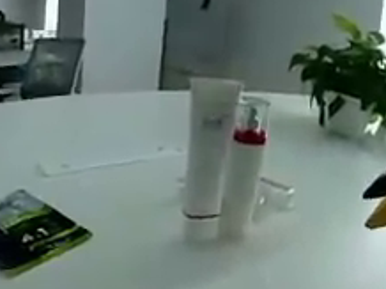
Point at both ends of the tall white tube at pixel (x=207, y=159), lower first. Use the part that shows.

(x=194, y=240) and (x=217, y=78)

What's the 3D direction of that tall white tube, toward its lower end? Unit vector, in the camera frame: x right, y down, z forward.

[-0.12, 0.96, 0.27]

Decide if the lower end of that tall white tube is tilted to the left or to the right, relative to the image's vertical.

left

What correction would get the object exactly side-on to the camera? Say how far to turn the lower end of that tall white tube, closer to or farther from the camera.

turn it closer to the camera by 18 degrees

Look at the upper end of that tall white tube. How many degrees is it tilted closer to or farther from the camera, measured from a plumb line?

farther by 2 degrees

